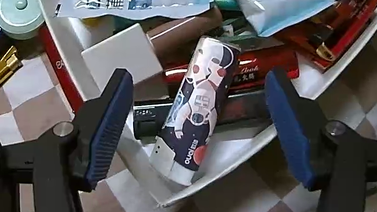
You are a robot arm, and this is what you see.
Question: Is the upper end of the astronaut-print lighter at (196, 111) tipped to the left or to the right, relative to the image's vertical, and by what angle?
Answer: 23 degrees to the right.

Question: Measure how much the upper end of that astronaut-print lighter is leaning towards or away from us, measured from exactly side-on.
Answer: 6 degrees away from us.

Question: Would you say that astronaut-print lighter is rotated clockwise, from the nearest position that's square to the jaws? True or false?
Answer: True.

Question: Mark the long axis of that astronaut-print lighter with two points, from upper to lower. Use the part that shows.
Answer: (224, 42) and (167, 179)

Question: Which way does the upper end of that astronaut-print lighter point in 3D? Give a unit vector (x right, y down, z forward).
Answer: [0.38, -0.92, 0.11]

